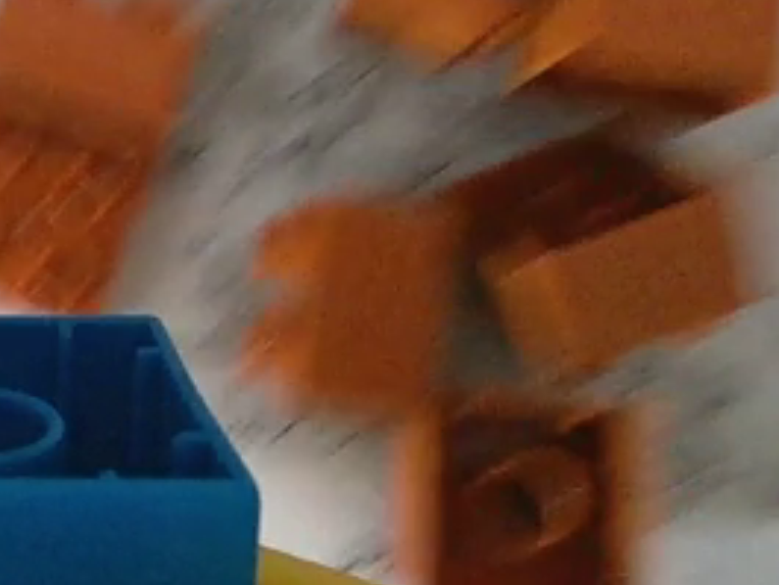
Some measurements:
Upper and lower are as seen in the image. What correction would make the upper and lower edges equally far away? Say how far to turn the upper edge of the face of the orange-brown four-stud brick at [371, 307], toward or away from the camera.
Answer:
Turn it 3 degrees toward the camera
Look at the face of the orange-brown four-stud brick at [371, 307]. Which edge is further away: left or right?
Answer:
The right edge
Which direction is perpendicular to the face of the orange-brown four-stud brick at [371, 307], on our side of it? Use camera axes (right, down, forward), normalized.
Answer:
[0.19, -0.06, -0.98]
